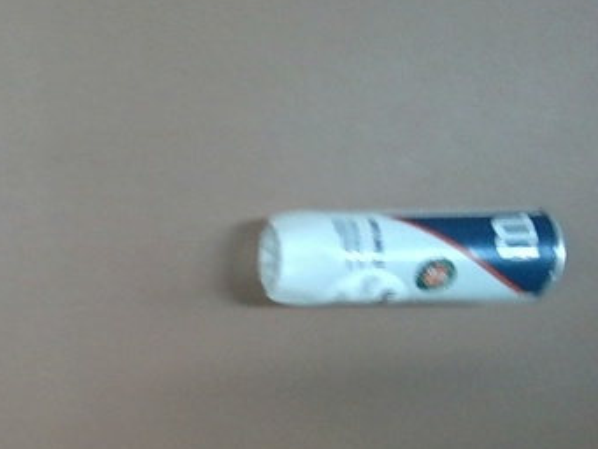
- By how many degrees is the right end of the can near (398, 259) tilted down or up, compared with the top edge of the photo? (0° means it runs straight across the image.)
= 1° up
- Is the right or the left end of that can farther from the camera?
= The right end
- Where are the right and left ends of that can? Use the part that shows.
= (565, 256) and (258, 262)
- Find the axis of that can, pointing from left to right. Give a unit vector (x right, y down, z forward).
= [0.95, 0.01, 0.30]
